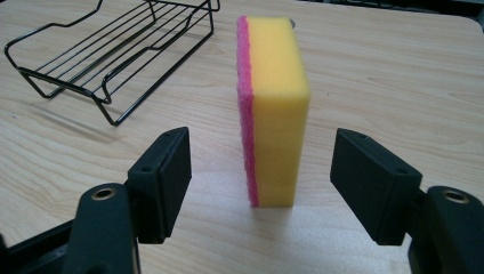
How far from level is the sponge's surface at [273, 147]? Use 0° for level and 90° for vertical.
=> 89 degrees
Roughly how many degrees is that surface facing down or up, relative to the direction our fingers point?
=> 32 degrees down
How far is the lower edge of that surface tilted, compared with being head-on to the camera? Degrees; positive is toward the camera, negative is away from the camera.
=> -53
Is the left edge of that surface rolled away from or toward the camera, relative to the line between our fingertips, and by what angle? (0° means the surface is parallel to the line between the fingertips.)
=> 1 degree toward the camera
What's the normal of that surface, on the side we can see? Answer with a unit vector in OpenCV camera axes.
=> [0.01, 0.76, -0.65]
